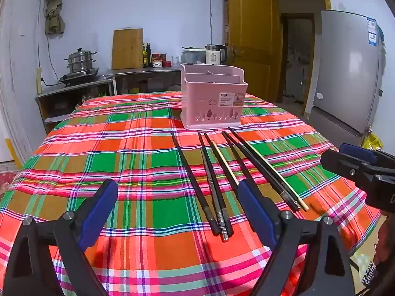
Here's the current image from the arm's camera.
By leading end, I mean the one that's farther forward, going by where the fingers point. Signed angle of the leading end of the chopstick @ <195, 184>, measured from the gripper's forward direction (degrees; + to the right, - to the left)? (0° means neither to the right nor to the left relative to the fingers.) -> -14
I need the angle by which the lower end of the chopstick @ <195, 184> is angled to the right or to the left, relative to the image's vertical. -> right by 24 degrees
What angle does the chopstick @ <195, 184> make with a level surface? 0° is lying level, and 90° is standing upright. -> 0 degrees
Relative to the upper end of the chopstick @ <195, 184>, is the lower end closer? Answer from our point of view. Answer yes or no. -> yes
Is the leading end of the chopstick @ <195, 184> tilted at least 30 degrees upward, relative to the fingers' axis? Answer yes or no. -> no
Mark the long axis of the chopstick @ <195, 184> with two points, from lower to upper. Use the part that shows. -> <218, 235> and <171, 132>
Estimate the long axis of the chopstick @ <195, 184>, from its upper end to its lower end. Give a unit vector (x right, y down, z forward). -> (0.34, 0.55, -0.77)
